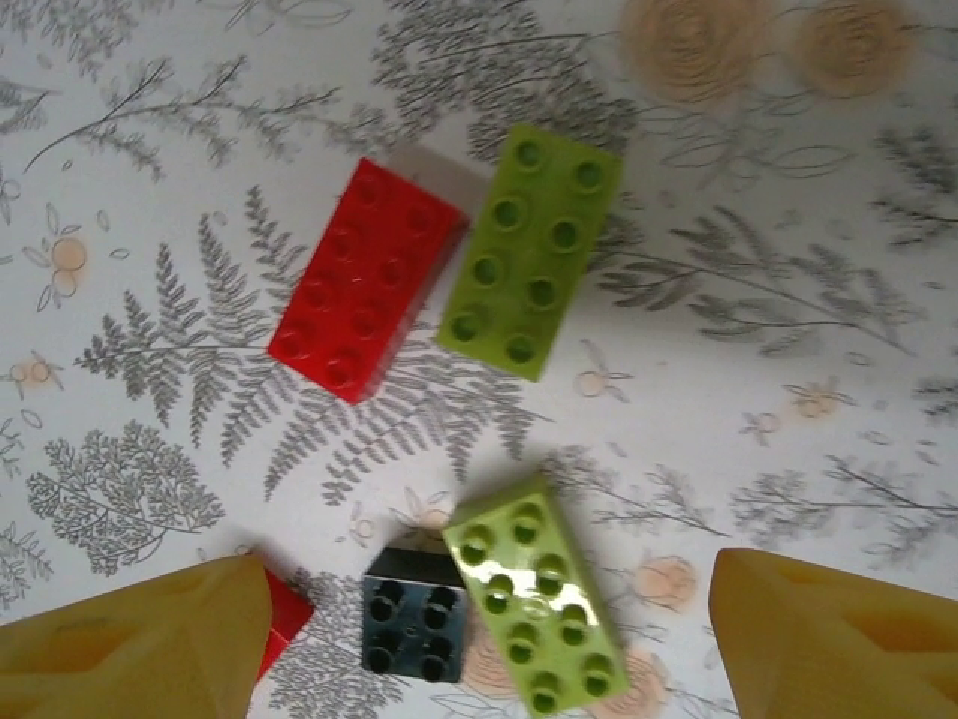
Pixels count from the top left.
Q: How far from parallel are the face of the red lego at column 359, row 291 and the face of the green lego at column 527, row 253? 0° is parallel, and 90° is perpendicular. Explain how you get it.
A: Normal (right, down, forward): x=-0.13, y=0.12, z=-0.98
Other normal: x=-0.16, y=0.10, z=-0.98
Result: 2°
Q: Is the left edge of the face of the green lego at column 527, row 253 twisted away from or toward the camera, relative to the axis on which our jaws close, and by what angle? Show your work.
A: Normal (right, down, forward): x=-0.16, y=0.10, z=-0.98
Line between the fingertips: x=1.00, y=-0.02, z=-0.01
Result: away from the camera by 9°
